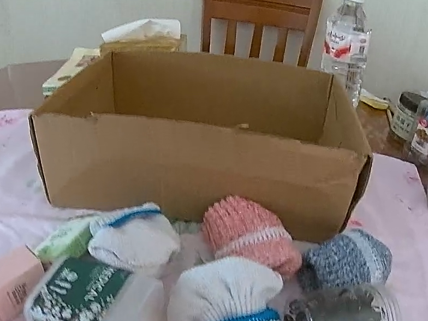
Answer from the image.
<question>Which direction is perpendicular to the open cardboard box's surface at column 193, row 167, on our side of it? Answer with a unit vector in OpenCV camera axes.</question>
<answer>x=-0.15, y=0.54, z=-0.83</answer>
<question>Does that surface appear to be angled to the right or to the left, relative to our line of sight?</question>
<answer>Left.</answer>
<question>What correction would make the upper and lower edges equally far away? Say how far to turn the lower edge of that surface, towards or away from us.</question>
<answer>Turn it 34 deg towards us.</answer>
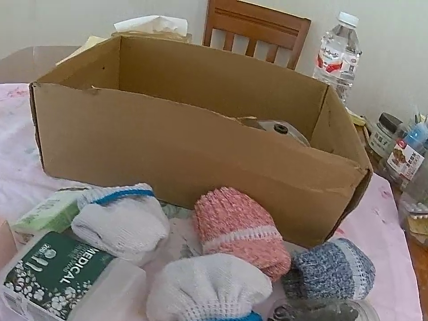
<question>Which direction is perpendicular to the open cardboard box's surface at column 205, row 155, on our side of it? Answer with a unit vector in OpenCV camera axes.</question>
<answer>x=-0.18, y=0.54, z=-0.82</answer>
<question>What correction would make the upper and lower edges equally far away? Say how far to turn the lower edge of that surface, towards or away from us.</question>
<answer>Turn it 33 deg towards us.</answer>
